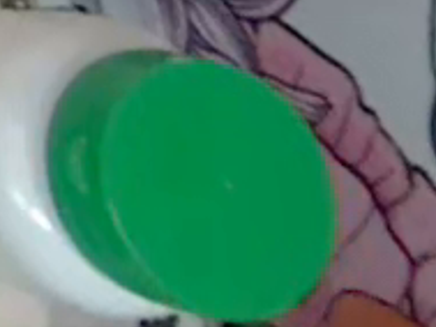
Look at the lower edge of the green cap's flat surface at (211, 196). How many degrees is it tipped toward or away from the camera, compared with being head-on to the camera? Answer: Away by 5 deg.
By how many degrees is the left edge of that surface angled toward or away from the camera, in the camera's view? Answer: Toward by 35 deg.
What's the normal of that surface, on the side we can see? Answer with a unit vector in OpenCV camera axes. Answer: (0.58, 0.05, -0.81)
